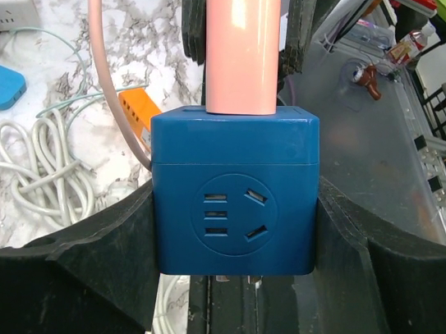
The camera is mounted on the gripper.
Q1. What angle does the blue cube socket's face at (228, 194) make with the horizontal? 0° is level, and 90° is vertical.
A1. 48°

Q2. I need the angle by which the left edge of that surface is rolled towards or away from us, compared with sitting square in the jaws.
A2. Towards by 1°

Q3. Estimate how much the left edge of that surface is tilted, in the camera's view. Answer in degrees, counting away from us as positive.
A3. 4

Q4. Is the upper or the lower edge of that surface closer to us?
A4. Upper

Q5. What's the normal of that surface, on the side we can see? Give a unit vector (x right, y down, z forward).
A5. x=-0.09, y=0.23, z=-0.97

